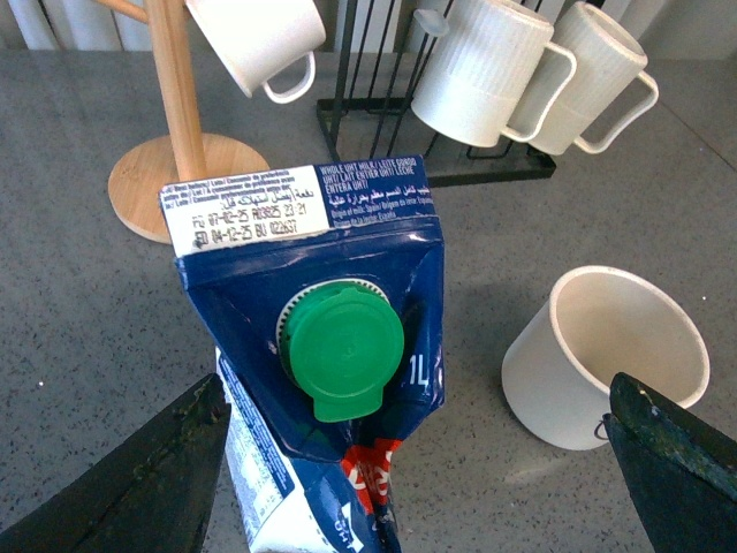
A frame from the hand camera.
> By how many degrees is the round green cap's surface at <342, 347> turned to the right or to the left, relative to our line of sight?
18° right.
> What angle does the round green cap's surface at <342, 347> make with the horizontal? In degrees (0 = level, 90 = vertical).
45°.
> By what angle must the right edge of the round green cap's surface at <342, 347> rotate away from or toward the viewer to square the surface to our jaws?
Turn it 19° toward the viewer.
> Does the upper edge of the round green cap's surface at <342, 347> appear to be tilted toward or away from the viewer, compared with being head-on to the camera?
Toward.
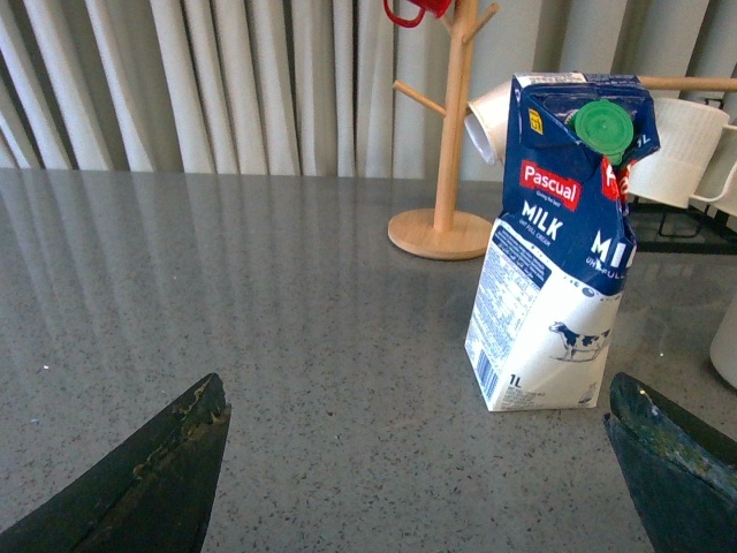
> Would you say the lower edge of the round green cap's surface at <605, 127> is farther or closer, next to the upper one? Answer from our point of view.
Closer.
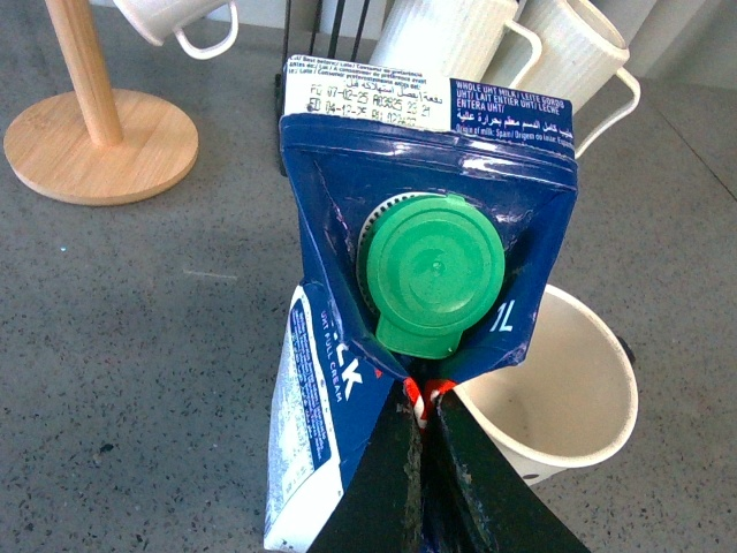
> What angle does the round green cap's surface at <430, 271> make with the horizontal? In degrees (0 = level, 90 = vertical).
40°.
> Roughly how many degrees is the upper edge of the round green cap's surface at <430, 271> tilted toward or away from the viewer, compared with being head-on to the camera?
0°.
